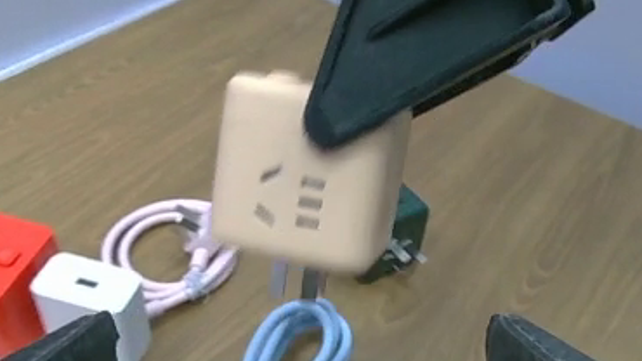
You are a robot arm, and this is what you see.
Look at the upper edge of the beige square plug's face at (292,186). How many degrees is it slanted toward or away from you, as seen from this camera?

Toward by 5°.

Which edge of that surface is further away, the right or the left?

Left.

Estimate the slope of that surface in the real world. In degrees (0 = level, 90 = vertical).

58°.

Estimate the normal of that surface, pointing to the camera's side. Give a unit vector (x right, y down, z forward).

(-0.26, 0.07, -0.96)

